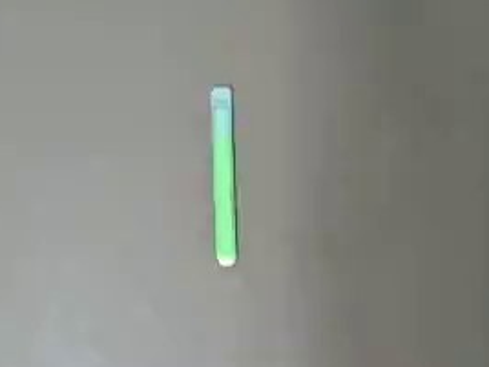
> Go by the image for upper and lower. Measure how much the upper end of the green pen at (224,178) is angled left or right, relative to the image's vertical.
2° left
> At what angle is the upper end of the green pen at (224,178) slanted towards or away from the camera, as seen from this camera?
4° away
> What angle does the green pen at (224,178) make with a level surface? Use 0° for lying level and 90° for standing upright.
0°
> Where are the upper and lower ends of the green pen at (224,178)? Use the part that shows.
(221,86) and (226,265)
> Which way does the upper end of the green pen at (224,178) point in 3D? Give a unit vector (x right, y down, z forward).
[-0.03, -1.00, 0.06]
